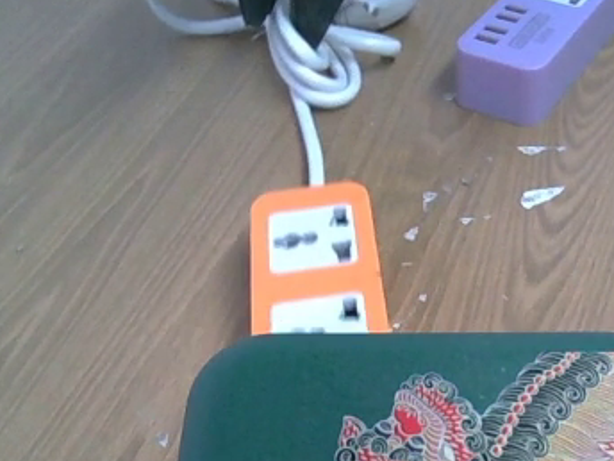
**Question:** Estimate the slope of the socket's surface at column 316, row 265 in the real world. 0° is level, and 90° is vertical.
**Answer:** 1°

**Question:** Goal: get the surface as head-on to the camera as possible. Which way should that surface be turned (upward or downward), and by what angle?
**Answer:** Turn it 45° downward

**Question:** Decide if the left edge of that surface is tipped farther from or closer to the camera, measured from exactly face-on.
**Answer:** Farther from the camera

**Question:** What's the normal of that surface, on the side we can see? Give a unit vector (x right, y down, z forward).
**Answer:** [-0.20, -0.73, -0.65]

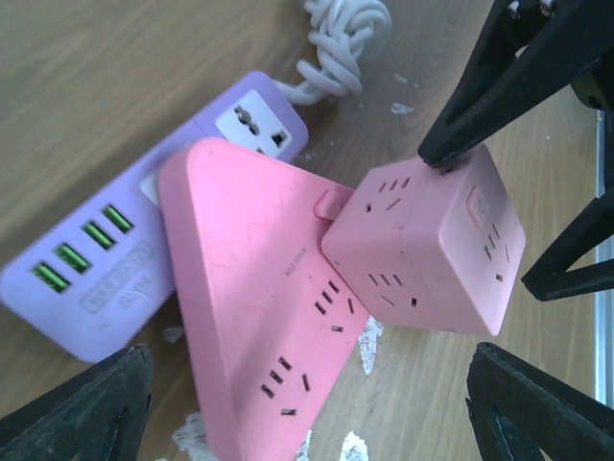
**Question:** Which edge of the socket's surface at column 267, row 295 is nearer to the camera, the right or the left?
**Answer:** The left edge

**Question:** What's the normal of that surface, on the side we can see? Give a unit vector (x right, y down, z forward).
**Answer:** [0.65, -0.13, -0.75]

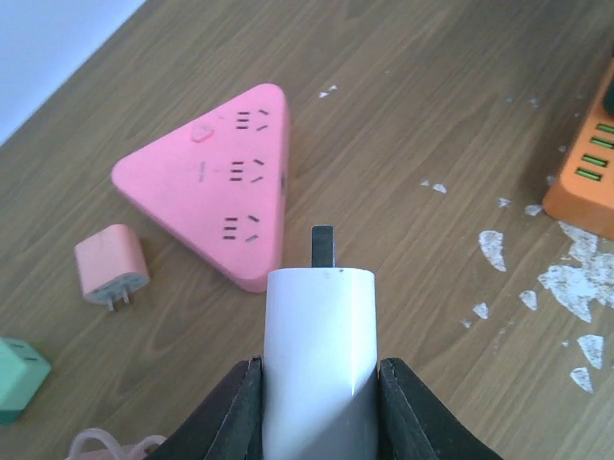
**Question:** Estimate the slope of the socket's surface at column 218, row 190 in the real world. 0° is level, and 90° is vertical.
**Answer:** 11°

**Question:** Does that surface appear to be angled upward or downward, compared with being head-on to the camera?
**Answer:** Upward

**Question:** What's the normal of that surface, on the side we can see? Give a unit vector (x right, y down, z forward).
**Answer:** [-0.07, -0.40, -0.92]

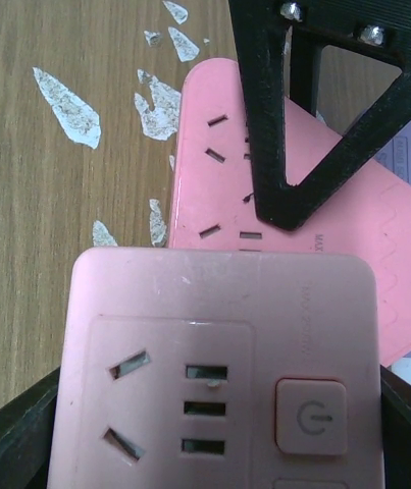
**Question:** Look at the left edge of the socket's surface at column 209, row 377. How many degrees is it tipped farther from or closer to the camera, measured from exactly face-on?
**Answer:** 2° farther from the camera

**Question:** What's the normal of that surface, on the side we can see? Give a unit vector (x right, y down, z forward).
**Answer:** [-0.05, -0.23, -0.97]

